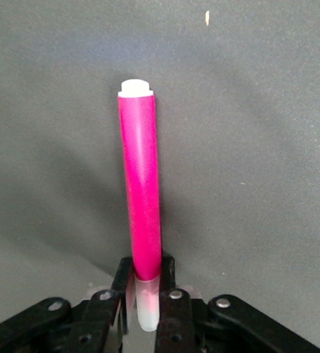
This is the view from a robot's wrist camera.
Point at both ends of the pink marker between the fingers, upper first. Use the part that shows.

[134, 79] and [151, 330]

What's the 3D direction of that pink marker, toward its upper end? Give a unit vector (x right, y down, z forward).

(-0.04, -0.93, -0.37)

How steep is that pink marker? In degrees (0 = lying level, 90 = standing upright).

3°

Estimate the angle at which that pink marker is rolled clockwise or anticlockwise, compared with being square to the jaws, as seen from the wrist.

anticlockwise by 1°

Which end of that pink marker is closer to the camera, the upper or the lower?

the upper end

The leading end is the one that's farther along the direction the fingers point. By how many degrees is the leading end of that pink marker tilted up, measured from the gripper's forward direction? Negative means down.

-73

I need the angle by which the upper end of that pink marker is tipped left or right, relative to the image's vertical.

left by 4°

